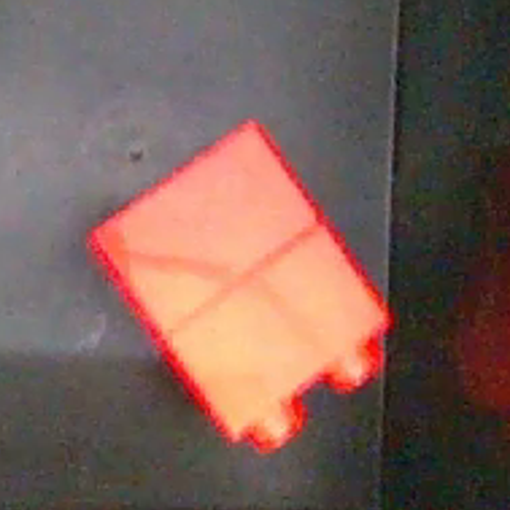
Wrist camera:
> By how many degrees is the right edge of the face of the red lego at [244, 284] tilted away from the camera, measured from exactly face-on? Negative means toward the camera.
9
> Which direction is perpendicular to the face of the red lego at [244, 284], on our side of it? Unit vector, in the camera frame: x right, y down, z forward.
[0.17, -0.05, -0.98]
